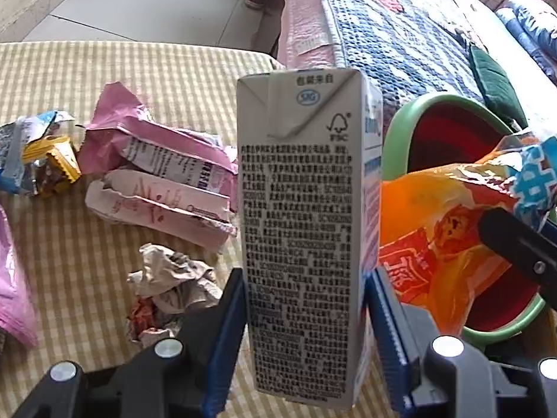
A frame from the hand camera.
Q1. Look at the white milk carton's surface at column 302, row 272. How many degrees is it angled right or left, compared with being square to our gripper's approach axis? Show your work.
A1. Normal (right, down, forward): [-0.35, 0.25, -0.90]
Fingers: [0.07, -0.32, 0.94]
Result: 16 degrees left.

